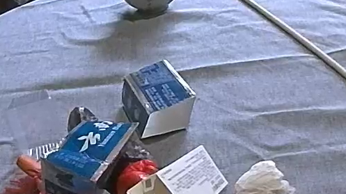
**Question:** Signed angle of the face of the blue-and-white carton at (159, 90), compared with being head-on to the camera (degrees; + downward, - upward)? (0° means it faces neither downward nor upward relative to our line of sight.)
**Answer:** -53

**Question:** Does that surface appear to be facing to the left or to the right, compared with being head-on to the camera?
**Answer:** To the left

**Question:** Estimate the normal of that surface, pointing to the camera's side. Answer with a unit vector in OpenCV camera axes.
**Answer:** x=-0.09, y=-0.78, z=-0.61

